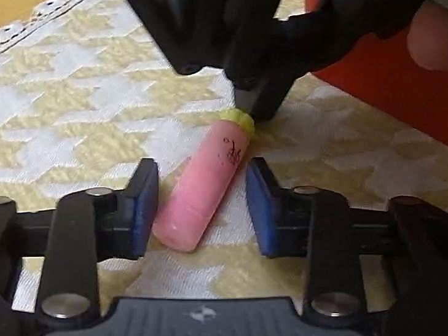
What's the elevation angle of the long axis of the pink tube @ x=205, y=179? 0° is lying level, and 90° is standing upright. 5 deg
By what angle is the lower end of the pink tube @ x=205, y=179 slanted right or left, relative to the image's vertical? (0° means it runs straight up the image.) left by 28 deg
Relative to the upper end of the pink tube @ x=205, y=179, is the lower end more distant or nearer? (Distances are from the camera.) nearer
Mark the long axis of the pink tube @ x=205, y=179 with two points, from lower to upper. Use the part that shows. x=168, y=247 and x=241, y=111
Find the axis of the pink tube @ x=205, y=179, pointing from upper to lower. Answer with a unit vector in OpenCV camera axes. x=-0.40, y=0.79, z=-0.47
